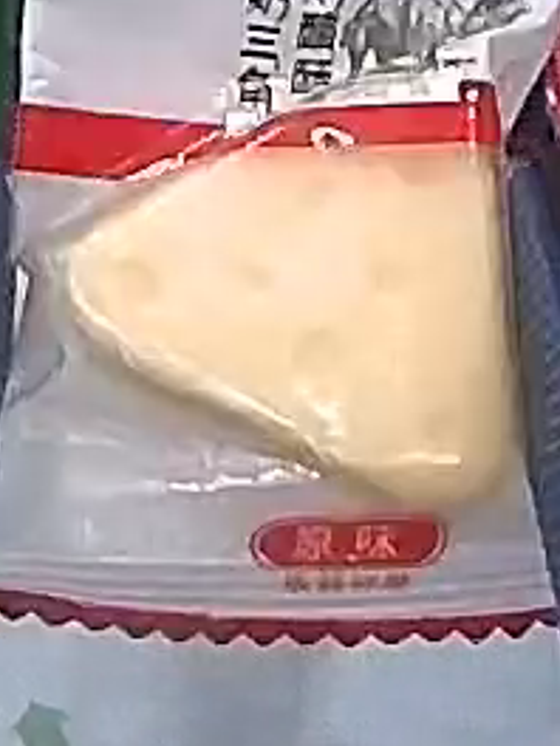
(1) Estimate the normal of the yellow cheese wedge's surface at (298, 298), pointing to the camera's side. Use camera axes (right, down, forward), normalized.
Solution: [-0.01, -0.26, -0.96]
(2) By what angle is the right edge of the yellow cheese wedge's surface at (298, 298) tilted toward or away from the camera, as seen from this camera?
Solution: 0 degrees
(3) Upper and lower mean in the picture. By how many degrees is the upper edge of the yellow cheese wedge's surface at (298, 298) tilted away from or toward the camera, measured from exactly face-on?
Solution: 18 degrees away
